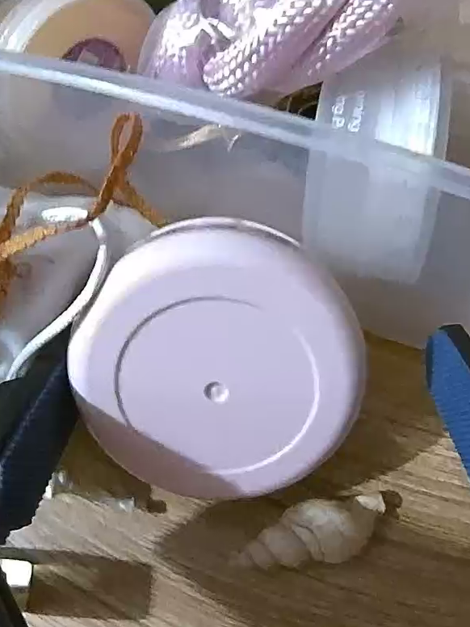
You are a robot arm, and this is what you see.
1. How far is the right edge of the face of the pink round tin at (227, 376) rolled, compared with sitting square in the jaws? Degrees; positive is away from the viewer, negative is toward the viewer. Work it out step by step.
Normal (right, down, forward): (-0.09, 0.29, -0.95)
Line between the fingertips: (1.00, 0.01, -0.05)
Result: -3
